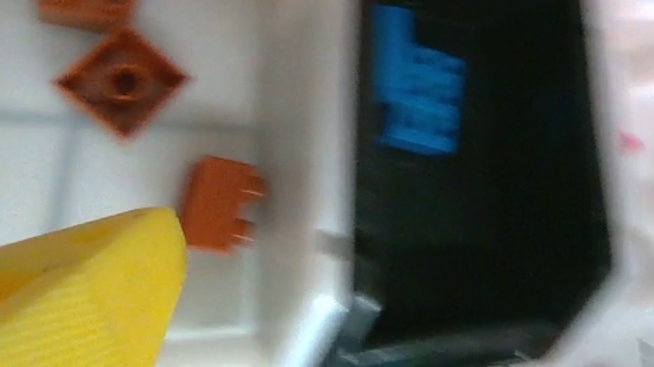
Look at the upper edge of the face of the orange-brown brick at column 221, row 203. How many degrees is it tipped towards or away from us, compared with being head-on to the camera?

0 deg

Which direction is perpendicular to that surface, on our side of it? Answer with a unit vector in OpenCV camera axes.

x=0.30, y=-0.04, z=-0.95

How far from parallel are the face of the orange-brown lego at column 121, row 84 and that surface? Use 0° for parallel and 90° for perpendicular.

9 deg

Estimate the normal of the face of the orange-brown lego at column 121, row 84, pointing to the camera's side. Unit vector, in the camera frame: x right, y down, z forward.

x=0.43, y=0.02, z=-0.90

